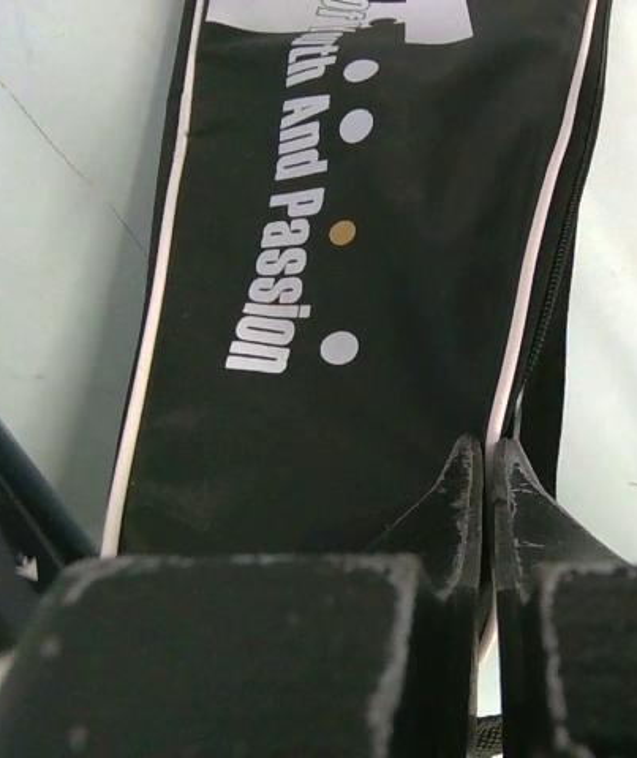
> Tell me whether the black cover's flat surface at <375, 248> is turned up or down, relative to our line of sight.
up
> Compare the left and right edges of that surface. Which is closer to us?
right
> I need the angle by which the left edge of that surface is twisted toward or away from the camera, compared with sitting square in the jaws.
10 degrees away
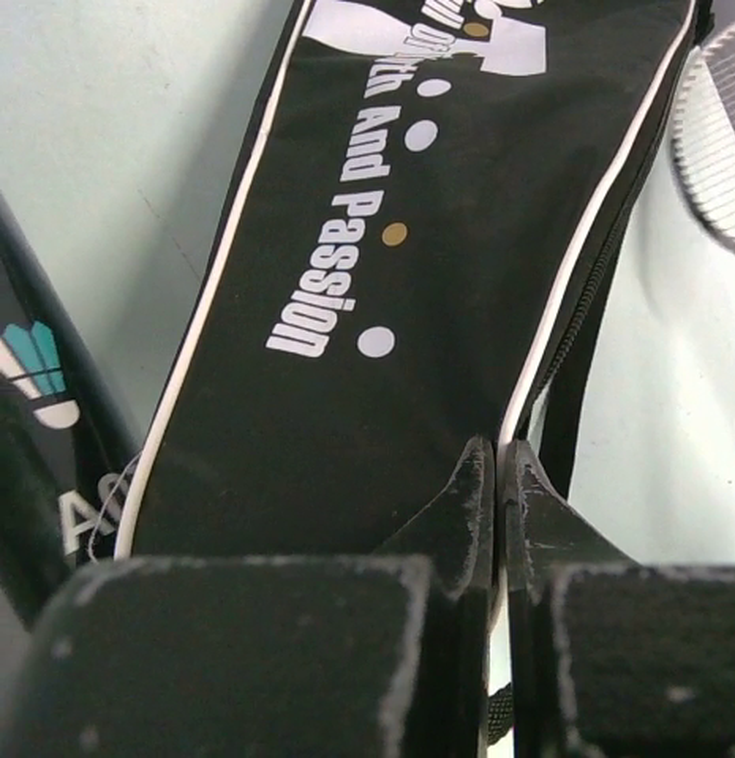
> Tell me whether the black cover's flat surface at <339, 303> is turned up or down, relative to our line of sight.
up
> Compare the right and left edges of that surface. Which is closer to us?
right
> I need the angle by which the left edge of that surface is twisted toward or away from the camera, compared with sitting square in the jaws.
5 degrees away
